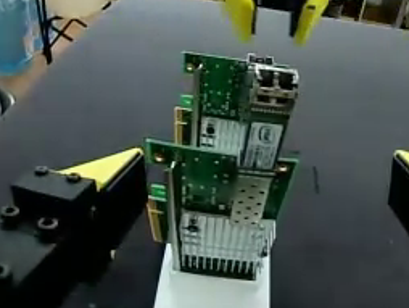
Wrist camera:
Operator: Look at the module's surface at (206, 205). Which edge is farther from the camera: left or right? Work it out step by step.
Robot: Normal (right, down, forward): [-0.19, 0.65, -0.74]
Result: left
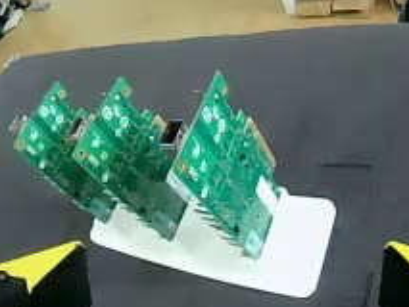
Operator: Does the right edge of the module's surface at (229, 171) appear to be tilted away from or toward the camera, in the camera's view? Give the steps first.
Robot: Normal (right, down, forward): [0.82, 0.05, -0.57]
Result: away
